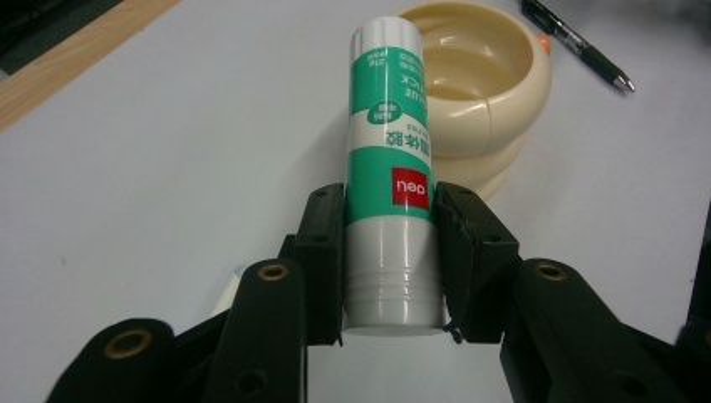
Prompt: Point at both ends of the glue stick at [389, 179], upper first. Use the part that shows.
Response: [384, 17] and [394, 334]

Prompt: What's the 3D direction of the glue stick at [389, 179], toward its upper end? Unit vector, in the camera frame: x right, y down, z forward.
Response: (0.00, -0.93, 0.36)

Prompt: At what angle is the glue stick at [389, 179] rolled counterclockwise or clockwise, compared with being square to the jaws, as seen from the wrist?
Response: 0 degrees

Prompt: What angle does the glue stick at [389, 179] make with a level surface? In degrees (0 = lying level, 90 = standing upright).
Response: 9 degrees

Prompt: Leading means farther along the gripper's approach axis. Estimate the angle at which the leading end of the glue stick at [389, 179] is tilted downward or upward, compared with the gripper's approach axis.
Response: 52 degrees upward

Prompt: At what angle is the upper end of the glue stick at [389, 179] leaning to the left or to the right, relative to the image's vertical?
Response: 2 degrees to the left

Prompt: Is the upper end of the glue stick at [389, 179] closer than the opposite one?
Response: no

